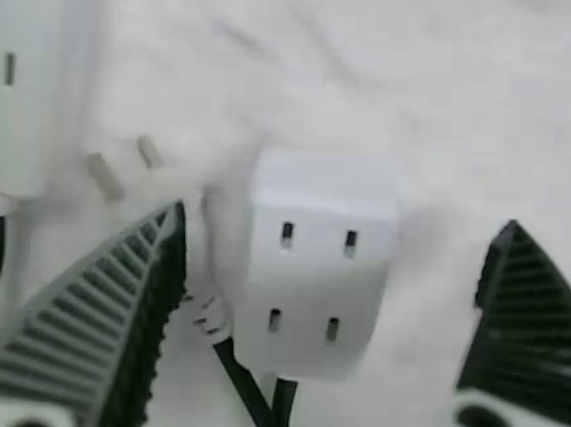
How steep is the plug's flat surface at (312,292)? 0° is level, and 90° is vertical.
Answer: 1°
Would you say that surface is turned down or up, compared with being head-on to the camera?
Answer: Down
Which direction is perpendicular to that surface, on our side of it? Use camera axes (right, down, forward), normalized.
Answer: (-0.04, 0.46, -0.89)
